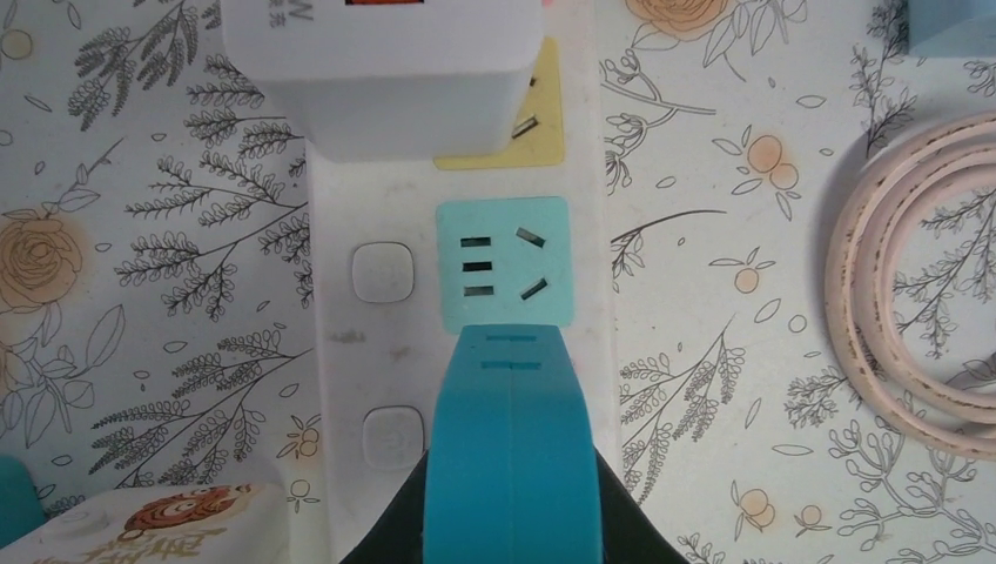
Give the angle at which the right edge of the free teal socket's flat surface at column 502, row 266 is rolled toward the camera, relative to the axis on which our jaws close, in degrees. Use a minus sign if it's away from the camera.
-6
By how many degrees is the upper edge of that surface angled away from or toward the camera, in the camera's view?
away by 1 deg
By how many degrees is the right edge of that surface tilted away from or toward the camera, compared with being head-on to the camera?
away by 5 deg
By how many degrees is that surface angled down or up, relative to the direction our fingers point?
up by 25 deg
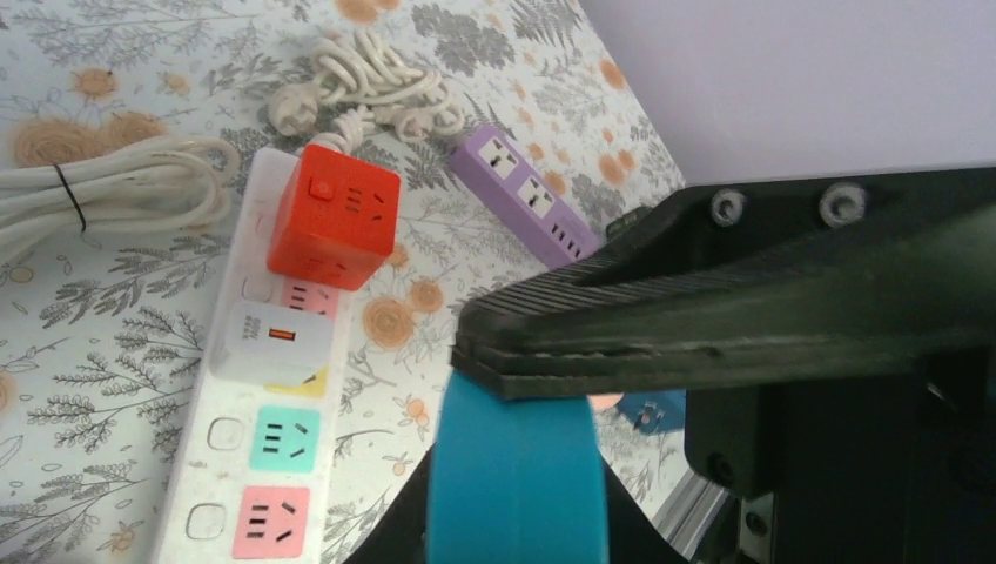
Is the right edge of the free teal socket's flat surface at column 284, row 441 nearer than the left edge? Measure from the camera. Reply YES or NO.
NO
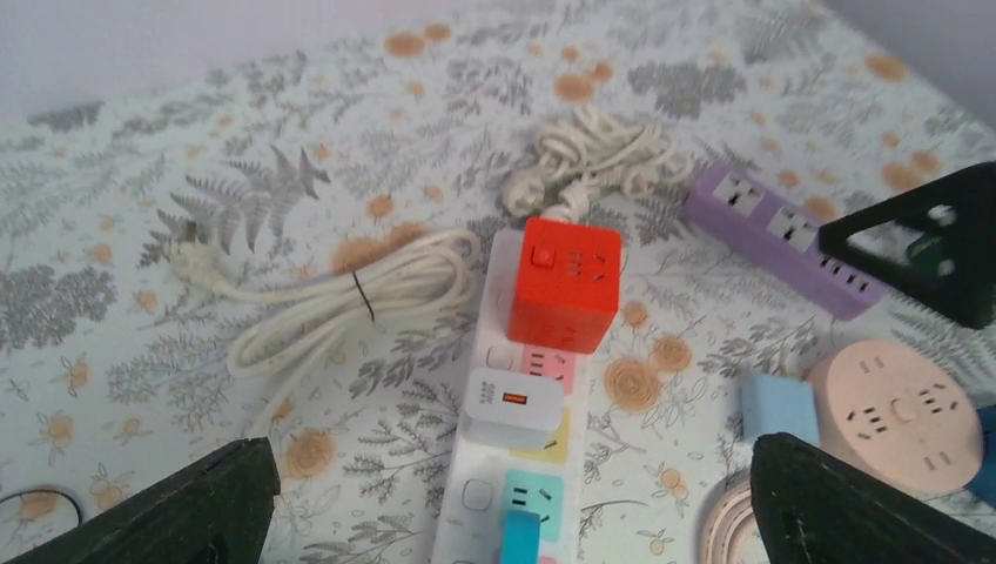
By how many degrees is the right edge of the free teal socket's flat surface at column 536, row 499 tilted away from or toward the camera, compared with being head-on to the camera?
away by 8 deg
